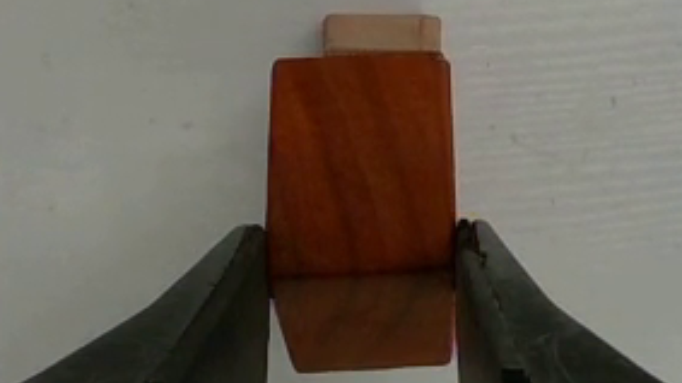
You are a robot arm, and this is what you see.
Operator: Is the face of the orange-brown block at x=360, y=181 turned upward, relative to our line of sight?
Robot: Yep.
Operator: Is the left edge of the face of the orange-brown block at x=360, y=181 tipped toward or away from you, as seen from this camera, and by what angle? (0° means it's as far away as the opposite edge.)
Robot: Away by 5°.
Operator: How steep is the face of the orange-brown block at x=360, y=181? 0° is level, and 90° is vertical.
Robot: 27°.
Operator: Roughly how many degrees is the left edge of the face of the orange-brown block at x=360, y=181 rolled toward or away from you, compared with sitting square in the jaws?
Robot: Away by 2°.
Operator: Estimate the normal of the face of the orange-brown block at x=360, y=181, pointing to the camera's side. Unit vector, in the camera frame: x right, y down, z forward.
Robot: (-0.11, -0.29, -0.95)
